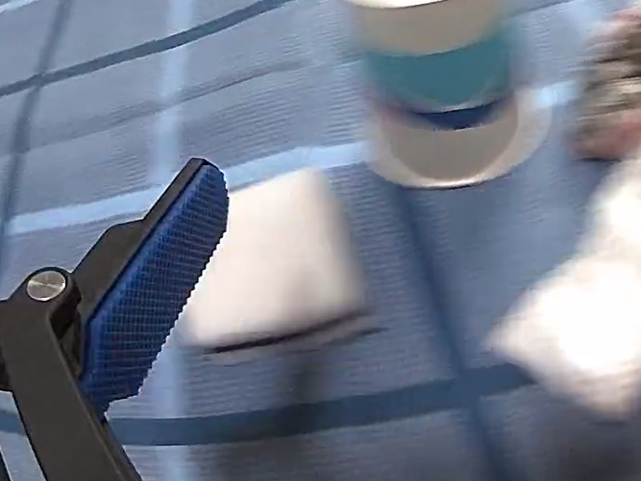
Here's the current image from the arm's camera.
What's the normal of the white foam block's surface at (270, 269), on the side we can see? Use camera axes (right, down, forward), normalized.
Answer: [-0.28, -0.33, -0.90]
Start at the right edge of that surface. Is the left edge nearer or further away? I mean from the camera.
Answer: Further away.
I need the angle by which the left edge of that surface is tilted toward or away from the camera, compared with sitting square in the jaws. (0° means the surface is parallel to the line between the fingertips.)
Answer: 6° away from the camera.
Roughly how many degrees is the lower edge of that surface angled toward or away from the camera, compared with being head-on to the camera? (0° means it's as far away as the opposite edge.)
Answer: 18° toward the camera.
